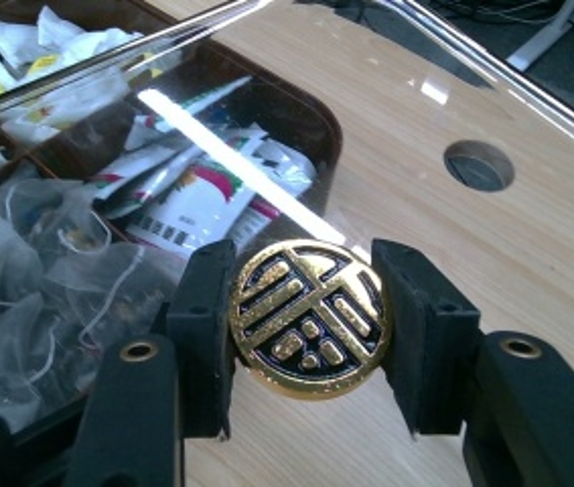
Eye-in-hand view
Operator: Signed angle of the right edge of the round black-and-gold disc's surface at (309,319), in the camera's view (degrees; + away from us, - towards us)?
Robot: 4
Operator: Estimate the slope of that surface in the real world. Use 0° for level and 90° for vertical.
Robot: 9°
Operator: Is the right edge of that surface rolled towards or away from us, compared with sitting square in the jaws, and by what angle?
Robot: towards us by 2°
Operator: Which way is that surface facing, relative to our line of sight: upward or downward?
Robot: upward
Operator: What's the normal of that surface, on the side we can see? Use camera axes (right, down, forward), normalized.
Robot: (0.01, -0.43, -0.90)
